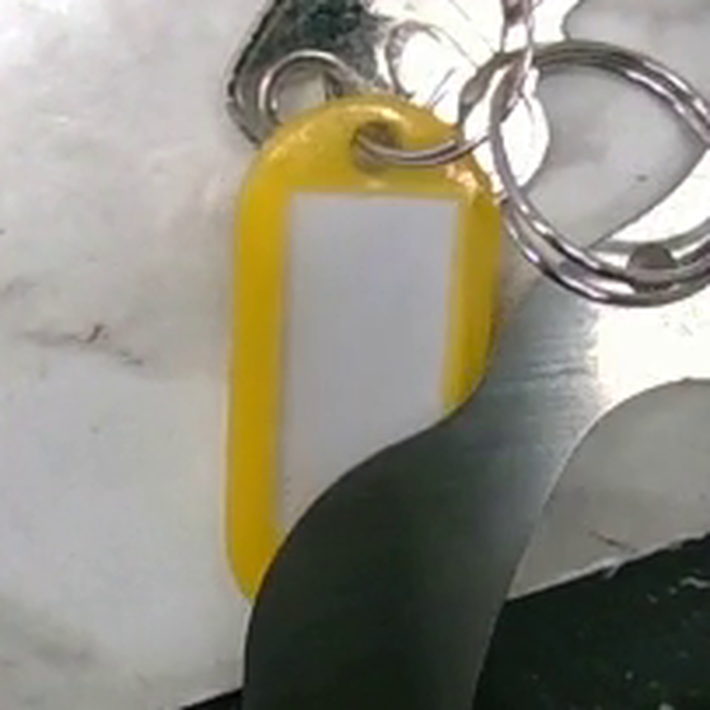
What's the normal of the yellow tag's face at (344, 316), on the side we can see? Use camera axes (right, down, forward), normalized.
(-0.07, 0.20, -0.98)
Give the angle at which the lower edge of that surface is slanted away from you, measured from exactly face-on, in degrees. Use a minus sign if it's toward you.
10
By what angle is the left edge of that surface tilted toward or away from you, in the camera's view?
4° away
